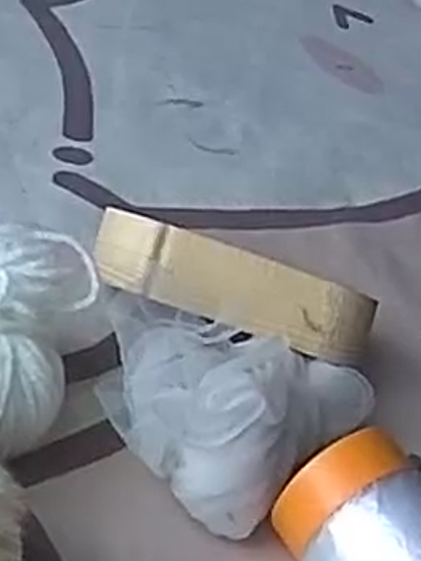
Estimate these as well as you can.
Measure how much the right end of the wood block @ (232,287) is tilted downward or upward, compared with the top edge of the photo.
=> 20° downward
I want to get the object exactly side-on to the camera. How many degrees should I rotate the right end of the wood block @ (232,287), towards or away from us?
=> Turn it 2° towards us
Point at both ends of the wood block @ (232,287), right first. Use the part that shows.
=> (370,338) and (93,239)
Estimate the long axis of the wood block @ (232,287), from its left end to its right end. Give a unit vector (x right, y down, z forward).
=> (0.95, 0.31, 0.02)
